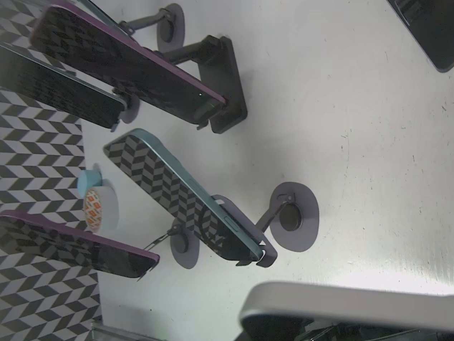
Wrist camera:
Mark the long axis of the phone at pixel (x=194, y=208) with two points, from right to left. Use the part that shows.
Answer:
(x=256, y=263) and (x=116, y=139)
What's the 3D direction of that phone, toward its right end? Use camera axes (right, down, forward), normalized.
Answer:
(0.65, 0.75, 0.12)
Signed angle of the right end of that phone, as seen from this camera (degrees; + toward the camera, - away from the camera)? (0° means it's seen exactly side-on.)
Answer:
-9
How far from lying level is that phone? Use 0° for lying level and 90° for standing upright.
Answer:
36°
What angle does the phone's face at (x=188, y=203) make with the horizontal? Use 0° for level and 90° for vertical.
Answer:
36°
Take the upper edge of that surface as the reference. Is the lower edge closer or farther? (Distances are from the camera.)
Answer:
Farther
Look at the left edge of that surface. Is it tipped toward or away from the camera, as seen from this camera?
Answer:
Away
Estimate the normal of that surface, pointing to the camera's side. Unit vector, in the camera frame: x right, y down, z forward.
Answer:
(-0.57, 0.58, -0.57)
